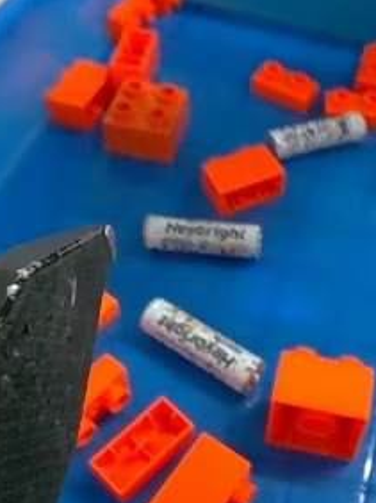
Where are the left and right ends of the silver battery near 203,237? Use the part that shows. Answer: 142,231 and 262,243
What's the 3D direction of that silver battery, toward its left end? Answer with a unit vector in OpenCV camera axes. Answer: (-0.99, -0.10, 0.10)
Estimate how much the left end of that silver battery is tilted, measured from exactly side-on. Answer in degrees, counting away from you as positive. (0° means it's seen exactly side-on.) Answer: 5
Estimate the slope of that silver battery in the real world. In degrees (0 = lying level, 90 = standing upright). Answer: 1°
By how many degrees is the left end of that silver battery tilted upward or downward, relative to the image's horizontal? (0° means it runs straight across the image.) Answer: Up by 6°
